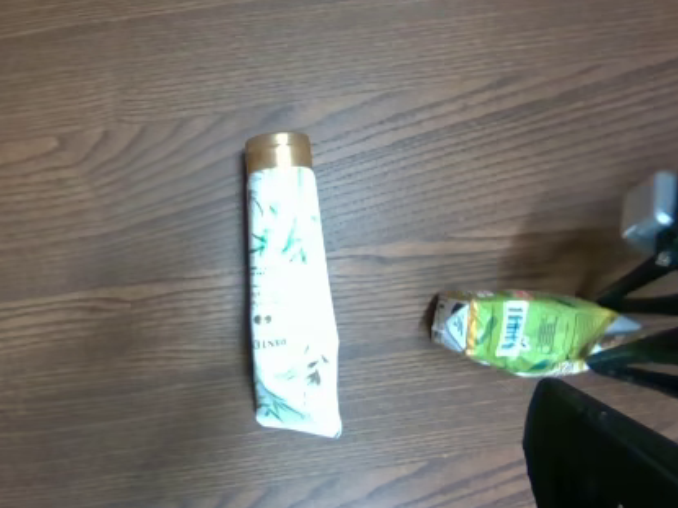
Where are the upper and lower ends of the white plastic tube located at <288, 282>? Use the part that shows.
<274, 134> and <304, 438>
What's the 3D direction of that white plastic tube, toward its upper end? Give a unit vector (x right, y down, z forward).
x=-0.11, y=-0.99, z=0.07
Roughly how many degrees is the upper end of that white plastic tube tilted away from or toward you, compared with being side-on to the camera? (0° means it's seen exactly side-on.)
away by 2 deg
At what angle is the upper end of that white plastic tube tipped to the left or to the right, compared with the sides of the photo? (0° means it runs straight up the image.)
left by 6 deg
